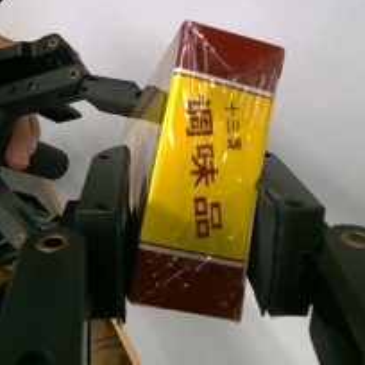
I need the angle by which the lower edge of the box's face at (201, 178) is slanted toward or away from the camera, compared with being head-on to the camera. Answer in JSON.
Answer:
{"direction": "away", "degrees": 3}
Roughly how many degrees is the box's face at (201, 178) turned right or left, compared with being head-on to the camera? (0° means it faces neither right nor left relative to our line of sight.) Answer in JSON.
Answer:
{"direction": "right", "degrees": 11}
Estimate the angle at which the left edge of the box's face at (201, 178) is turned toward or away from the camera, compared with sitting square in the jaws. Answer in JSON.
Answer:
{"direction": "toward", "degrees": 3}
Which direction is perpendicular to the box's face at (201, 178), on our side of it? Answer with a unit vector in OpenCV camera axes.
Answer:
x=0.14, y=0.06, z=-0.99
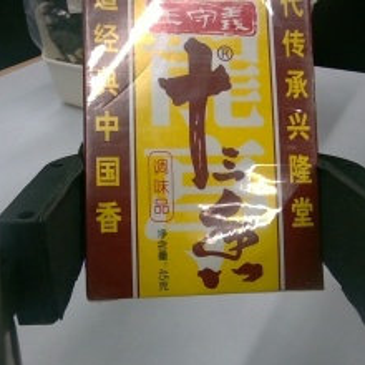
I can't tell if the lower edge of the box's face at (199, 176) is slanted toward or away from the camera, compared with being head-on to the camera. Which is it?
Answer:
toward
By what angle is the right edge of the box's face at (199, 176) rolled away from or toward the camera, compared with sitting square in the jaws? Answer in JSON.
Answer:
{"direction": "away", "degrees": 4}
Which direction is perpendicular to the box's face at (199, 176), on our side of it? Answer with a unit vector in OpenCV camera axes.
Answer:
x=0.08, y=-0.28, z=-0.96
